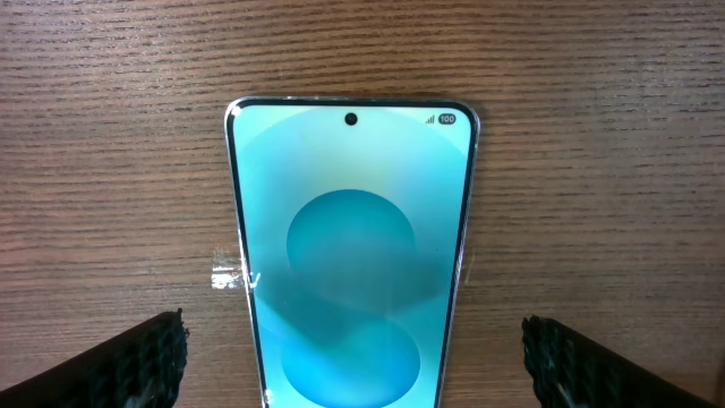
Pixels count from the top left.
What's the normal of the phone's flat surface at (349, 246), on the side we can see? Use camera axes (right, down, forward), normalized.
(-0.01, 0.39, -0.92)
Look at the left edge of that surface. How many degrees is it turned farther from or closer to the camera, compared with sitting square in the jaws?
0 degrees.
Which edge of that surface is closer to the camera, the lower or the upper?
Upper.
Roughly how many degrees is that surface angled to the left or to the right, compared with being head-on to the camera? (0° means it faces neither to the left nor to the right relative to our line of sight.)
Left by 3 degrees.
